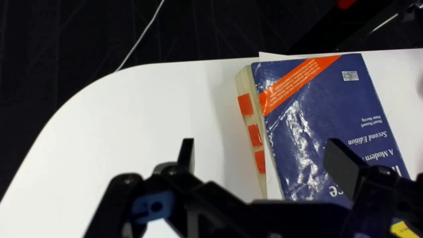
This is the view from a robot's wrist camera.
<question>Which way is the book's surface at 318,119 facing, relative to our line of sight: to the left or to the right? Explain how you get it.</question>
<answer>Normal (right, down, forward): [0.24, -0.24, -0.94]
Result: Right.</answer>
